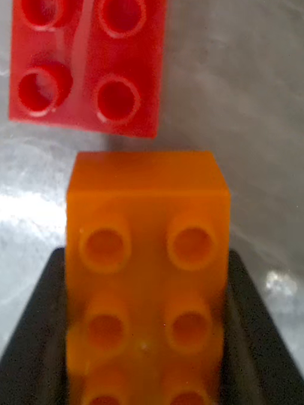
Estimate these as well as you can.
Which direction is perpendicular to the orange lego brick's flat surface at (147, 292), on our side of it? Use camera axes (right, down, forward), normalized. [-0.02, 0.42, -0.91]
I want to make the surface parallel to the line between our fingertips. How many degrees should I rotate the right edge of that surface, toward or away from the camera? Turn it away from the camera by 2°.
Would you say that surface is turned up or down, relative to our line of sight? Down.
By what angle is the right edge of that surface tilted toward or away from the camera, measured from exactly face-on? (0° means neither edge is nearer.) Toward by 2°.
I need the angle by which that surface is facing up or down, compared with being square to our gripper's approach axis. Up by 22°.
